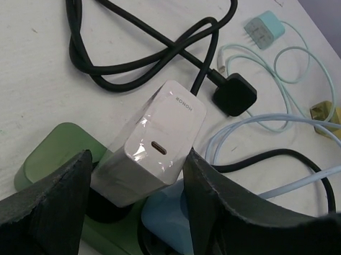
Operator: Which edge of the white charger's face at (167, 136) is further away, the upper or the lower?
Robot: upper
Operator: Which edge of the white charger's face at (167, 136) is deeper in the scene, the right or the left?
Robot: right
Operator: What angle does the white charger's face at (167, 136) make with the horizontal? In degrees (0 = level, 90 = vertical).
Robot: 4°
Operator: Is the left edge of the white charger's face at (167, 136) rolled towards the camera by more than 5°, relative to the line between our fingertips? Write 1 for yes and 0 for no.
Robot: 1
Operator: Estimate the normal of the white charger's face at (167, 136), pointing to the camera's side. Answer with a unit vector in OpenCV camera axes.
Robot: [0.49, -0.41, -0.77]
